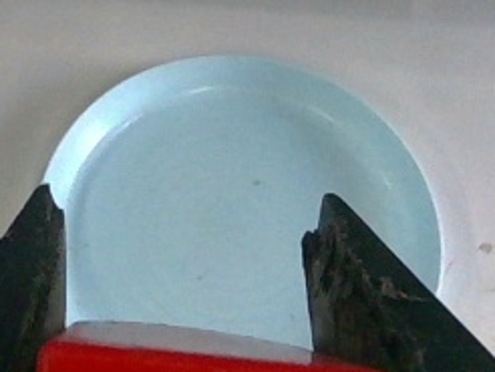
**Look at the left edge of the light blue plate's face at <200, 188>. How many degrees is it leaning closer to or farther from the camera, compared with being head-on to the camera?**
3 degrees closer to the camera

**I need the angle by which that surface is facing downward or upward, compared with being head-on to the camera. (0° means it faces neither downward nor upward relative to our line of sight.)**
30 degrees upward

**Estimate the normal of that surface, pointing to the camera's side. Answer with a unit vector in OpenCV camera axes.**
x=0.09, y=-0.50, z=-0.86

